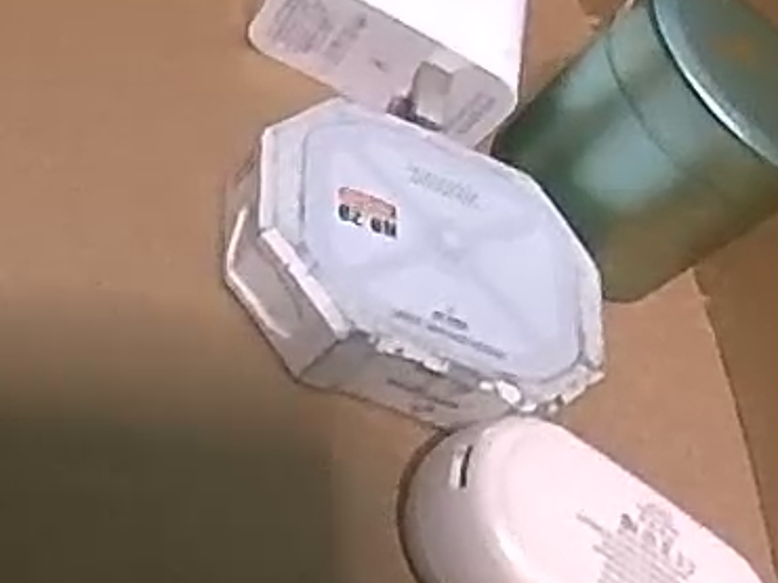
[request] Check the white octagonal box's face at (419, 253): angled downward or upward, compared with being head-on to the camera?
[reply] up
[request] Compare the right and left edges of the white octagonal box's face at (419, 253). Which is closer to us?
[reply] left
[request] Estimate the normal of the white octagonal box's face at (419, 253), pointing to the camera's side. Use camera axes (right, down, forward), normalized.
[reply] x=0.46, y=-0.44, z=-0.77
